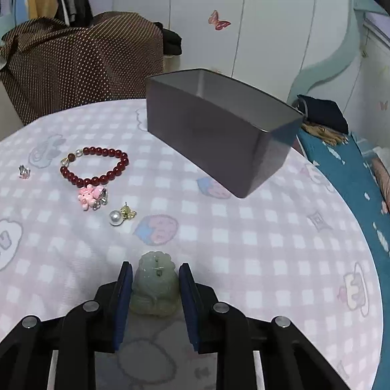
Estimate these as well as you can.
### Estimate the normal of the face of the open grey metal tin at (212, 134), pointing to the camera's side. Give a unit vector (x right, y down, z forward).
x=-0.71, y=0.45, z=-0.55

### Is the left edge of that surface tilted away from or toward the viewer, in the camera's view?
away from the viewer

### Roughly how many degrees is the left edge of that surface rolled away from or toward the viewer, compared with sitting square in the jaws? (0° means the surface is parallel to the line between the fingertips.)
53° away from the viewer

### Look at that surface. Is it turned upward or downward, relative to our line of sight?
downward

